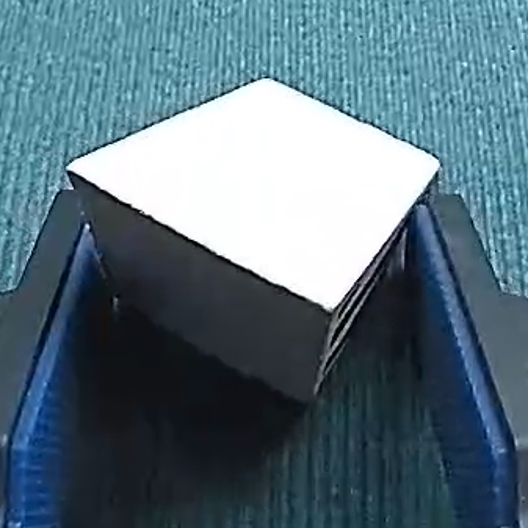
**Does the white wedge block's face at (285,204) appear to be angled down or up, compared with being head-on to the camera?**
up

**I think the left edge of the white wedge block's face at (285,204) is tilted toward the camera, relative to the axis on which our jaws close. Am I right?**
yes

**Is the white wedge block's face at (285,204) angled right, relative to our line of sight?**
yes

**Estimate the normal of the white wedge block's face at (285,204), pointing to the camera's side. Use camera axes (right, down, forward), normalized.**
(0.29, -0.75, -0.59)

